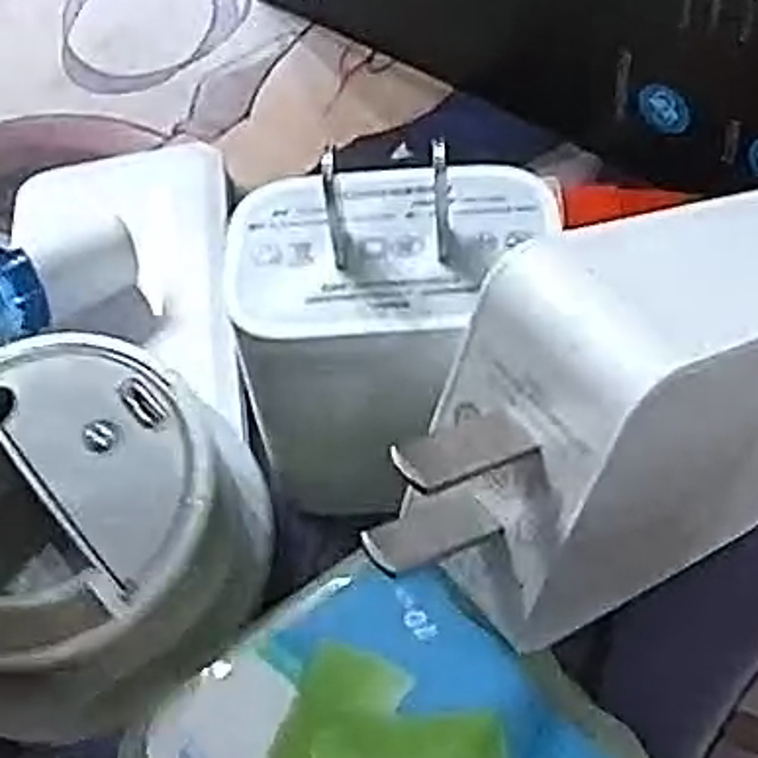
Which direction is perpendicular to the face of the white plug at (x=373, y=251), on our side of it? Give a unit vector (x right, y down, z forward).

(-0.09, -0.58, -0.81)

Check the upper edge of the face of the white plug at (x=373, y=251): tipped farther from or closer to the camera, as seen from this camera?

farther from the camera

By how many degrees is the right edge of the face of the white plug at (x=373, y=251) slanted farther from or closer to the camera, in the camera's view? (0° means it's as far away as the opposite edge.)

closer to the camera by 7°

